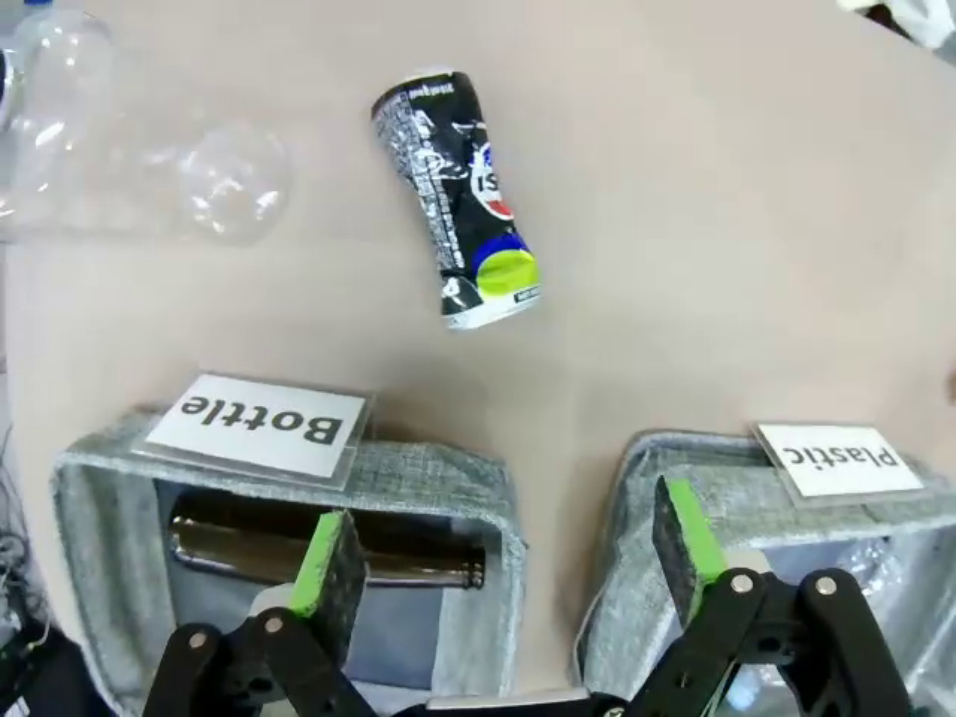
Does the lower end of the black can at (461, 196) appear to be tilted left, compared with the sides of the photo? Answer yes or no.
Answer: No
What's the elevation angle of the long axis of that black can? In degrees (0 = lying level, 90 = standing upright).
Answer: 0°
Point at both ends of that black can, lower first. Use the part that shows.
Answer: (502, 318) and (419, 74)
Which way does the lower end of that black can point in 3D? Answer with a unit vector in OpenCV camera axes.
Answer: [0.31, 0.94, 0.16]
